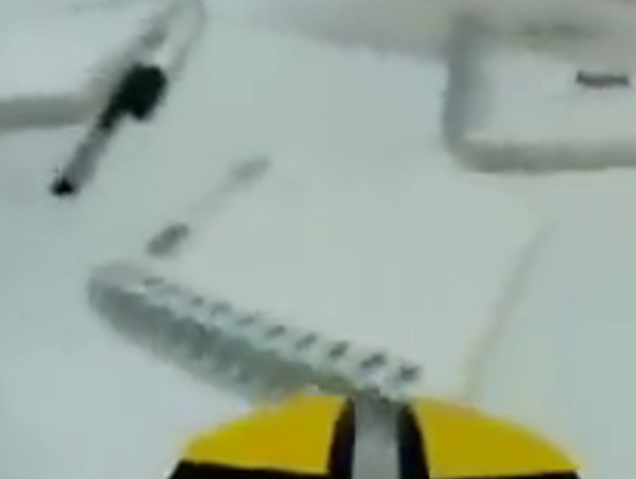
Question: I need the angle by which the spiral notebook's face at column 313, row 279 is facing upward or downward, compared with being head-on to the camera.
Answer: Upward by 52°

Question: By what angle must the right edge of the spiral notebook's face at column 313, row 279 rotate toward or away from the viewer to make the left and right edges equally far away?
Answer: Turn it away from the viewer by 5°

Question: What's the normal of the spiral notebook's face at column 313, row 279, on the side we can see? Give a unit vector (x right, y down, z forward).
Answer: (-0.05, -0.83, -0.56)

